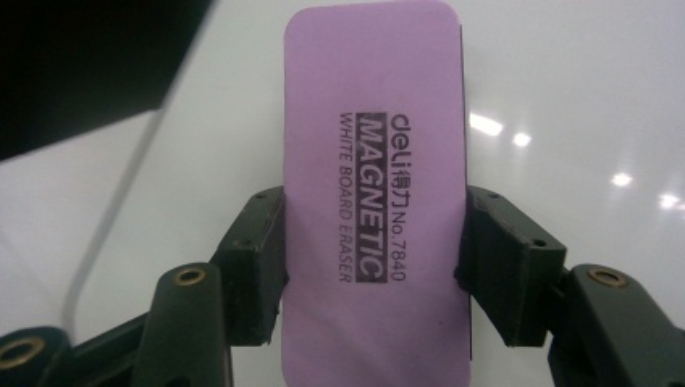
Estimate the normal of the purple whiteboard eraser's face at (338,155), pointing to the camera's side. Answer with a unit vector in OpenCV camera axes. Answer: x=-0.10, y=0.04, z=-0.99
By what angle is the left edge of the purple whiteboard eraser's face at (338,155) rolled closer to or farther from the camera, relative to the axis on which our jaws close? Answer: Farther by 6 degrees.
